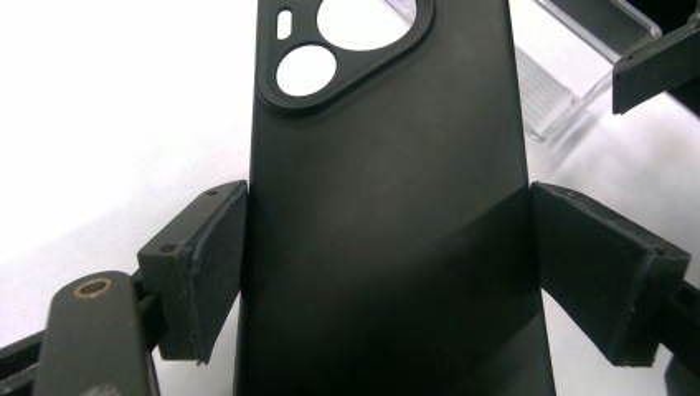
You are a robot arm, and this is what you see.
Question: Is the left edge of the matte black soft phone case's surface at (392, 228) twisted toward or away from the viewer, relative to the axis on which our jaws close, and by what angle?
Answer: 5° away

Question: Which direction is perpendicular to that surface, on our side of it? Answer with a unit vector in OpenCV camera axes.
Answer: (-0.08, -0.20, -0.98)

